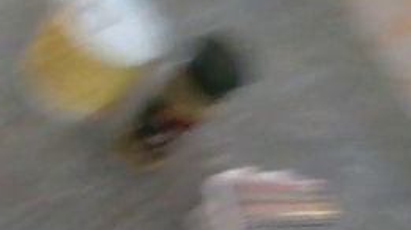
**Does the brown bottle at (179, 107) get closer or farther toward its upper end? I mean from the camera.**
closer

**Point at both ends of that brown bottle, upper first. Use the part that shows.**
(234, 49) and (126, 162)

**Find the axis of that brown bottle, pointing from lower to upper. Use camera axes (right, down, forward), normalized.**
x=0.58, y=-0.58, z=-0.56

